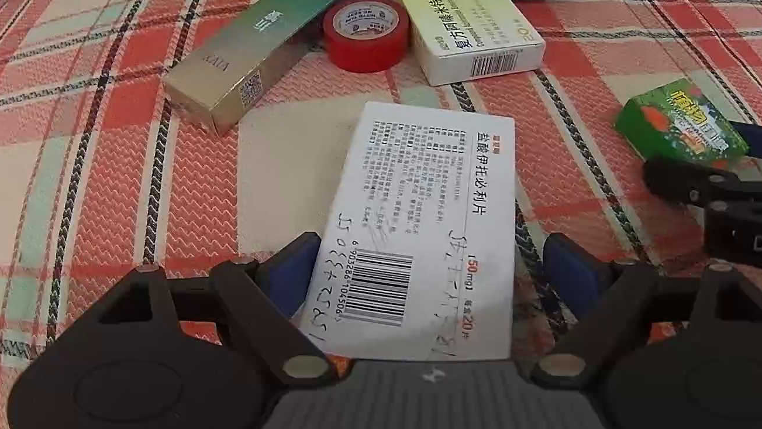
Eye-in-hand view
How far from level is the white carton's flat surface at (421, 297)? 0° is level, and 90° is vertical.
4°
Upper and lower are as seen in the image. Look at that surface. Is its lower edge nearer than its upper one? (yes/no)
yes
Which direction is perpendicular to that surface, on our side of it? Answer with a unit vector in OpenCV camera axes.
[-0.03, -0.55, -0.84]
